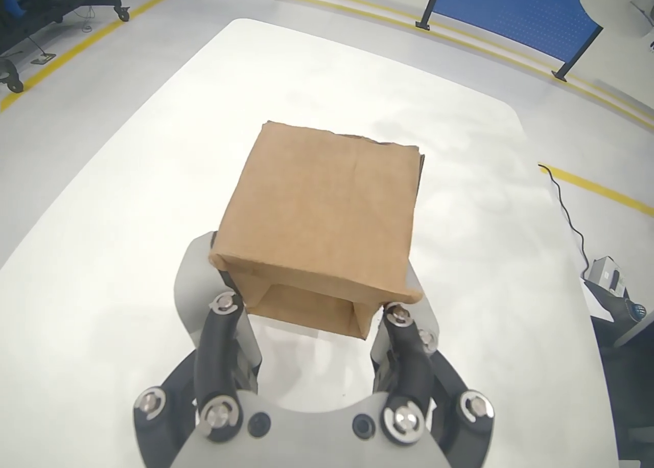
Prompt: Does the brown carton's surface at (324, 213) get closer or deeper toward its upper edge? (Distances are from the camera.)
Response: deeper

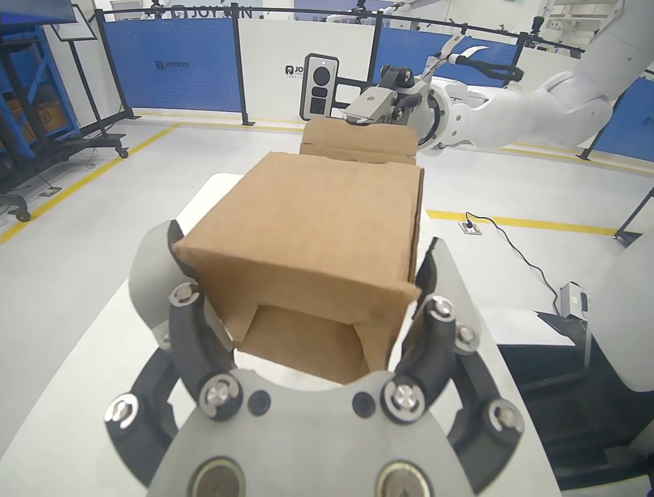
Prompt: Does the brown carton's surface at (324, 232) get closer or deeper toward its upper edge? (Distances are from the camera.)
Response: deeper

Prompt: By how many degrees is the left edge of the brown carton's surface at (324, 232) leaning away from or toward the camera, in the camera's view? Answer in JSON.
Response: {"direction": "toward", "degrees": 2}

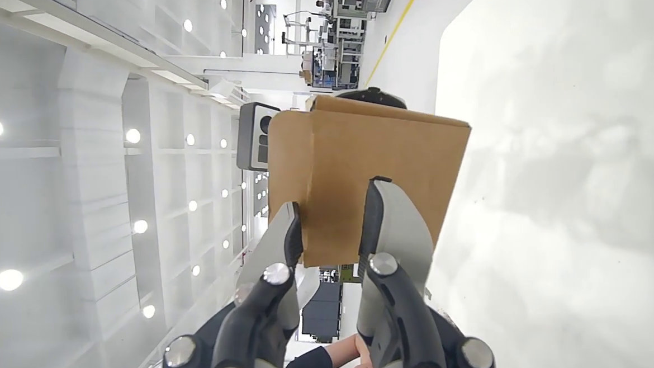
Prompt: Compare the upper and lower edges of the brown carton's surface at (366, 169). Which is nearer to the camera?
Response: upper

